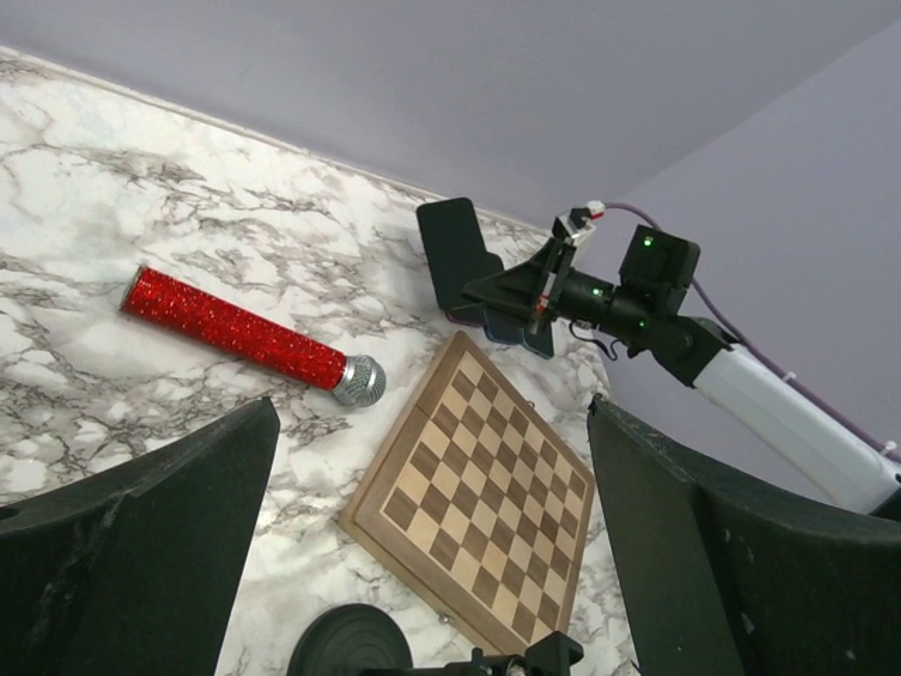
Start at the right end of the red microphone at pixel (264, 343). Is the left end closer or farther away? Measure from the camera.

Closer

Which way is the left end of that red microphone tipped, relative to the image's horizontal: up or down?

Up

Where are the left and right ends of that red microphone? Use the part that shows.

(130, 286) and (383, 392)

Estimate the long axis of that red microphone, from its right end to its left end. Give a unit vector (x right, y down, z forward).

x=-0.76, y=-0.40, z=-0.51

